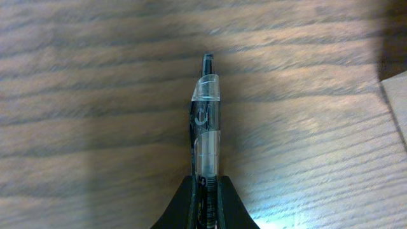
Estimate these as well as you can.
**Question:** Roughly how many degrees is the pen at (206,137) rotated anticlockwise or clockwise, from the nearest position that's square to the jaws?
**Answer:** 0 degrees

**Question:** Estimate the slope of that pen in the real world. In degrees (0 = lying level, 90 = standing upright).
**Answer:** 7 degrees

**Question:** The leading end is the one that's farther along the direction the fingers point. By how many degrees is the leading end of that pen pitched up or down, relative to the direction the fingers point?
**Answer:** 56 degrees up

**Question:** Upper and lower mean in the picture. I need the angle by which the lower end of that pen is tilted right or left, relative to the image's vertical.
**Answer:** 0 degrees

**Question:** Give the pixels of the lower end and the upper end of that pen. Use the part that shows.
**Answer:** (205,228) and (206,53)

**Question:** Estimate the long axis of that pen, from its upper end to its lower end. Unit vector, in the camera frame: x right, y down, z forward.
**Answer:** (-0.01, 0.99, -0.14)

